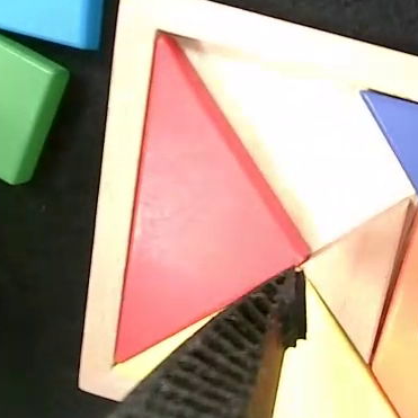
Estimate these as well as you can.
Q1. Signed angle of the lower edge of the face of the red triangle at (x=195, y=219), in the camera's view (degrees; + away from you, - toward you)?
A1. 16

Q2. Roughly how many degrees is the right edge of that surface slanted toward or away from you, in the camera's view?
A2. 22° toward me.

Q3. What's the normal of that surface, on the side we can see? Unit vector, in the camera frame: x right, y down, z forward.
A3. (-0.35, 0.23, -0.91)

